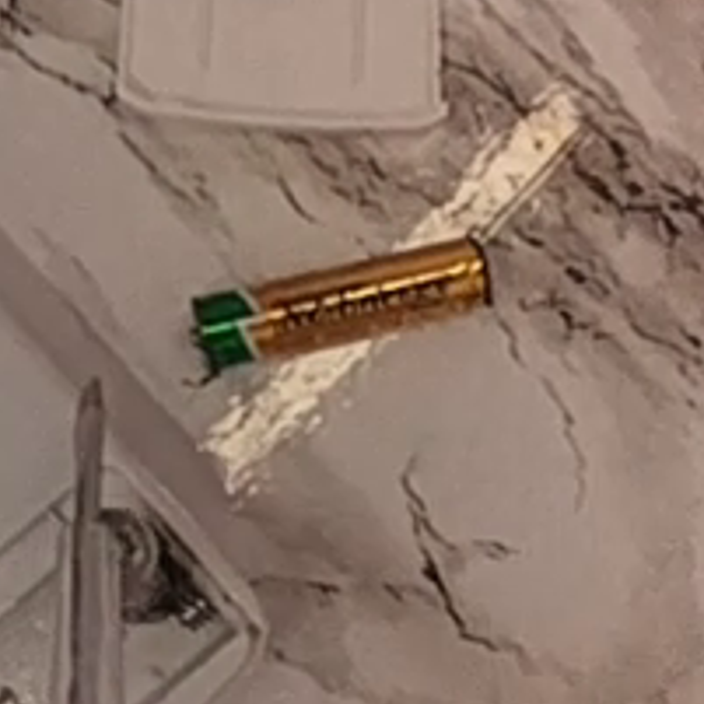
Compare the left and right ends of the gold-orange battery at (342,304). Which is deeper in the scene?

Right.

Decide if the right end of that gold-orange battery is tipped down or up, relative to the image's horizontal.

Up.

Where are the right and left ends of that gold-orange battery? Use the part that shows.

(489,267) and (195,340)

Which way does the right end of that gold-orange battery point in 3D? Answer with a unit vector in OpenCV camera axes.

(0.95, -0.23, 0.18)

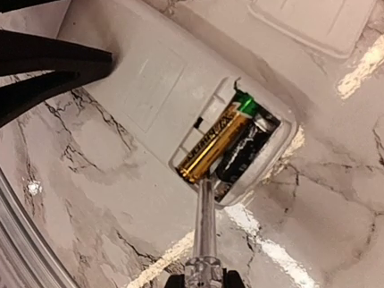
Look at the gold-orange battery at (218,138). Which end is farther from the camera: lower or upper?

Lower.

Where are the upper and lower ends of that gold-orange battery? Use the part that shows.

(252,97) and (184,178)

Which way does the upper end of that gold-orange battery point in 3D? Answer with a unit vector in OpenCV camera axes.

(0.60, -0.74, -0.31)

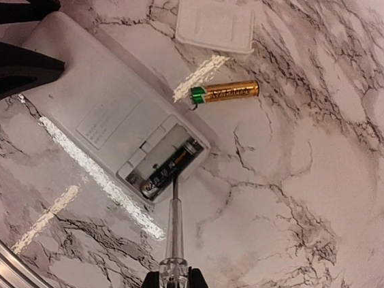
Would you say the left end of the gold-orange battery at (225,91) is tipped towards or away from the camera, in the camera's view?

Towards.

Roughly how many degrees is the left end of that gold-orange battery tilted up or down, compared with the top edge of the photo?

Down by 5°.

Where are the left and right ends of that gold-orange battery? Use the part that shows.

(190,95) and (259,89)

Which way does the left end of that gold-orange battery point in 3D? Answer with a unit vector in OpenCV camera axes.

(-0.99, 0.13, -0.10)

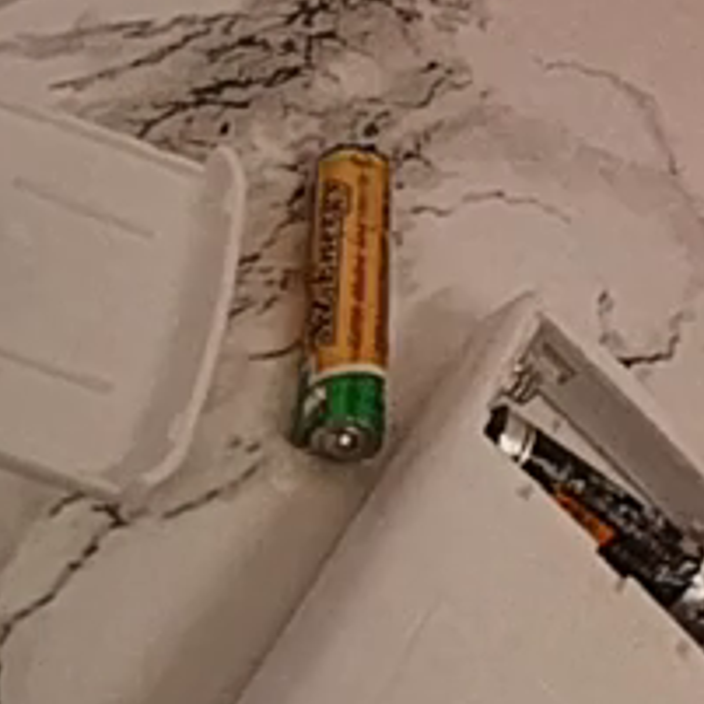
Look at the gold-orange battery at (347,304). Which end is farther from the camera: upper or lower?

Upper.

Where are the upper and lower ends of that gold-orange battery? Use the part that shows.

(346,149) and (344,460)

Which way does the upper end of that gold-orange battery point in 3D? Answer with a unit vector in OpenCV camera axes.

(0.02, -0.84, 0.55)

